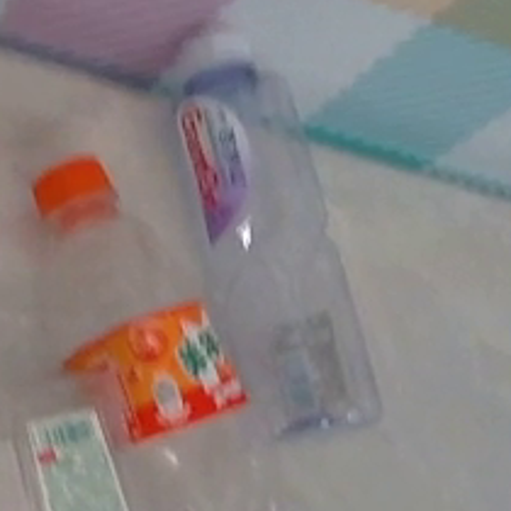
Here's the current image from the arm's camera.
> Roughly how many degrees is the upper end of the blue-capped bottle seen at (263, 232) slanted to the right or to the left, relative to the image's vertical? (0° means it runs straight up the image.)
Left by 15 deg.
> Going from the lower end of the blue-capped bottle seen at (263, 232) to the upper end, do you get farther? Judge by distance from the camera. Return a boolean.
True
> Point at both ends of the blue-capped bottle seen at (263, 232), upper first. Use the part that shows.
(210, 30) and (315, 434)
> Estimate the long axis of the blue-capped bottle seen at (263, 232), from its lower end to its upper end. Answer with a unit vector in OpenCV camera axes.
(-0.24, -0.94, 0.23)
